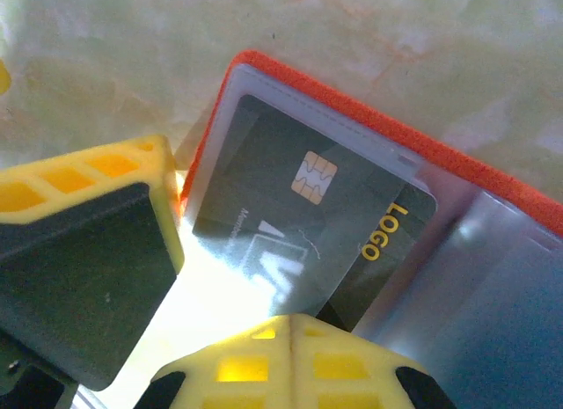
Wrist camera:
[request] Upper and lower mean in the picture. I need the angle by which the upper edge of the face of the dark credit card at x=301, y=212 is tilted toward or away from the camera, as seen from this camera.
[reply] Toward by 18°
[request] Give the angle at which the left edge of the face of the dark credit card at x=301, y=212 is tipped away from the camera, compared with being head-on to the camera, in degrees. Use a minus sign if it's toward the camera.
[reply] 25
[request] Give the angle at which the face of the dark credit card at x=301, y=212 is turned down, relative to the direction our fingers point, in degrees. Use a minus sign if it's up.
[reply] -10
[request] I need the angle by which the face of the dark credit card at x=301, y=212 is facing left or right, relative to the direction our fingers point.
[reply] Left by 27°
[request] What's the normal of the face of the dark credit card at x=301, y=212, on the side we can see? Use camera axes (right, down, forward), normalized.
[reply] (-0.46, 0.26, -0.85)
